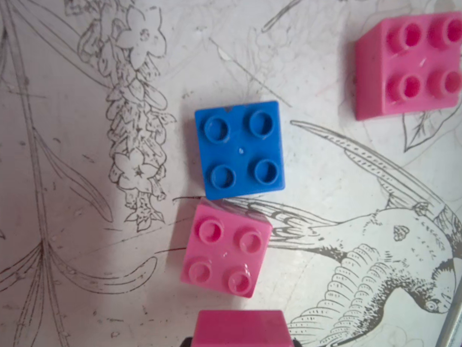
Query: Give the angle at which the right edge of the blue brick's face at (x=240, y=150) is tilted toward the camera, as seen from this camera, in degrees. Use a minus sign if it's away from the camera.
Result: -3
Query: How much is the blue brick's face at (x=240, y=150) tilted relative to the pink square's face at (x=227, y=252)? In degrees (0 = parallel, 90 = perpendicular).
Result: 2 degrees.
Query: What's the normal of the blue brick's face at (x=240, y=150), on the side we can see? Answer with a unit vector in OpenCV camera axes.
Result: (0.01, 0.07, -1.00)
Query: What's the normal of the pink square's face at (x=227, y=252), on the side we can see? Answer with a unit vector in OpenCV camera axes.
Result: (-0.01, 0.04, -1.00)
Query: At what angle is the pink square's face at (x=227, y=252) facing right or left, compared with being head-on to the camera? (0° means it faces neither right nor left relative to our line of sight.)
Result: Left by 1 degree.
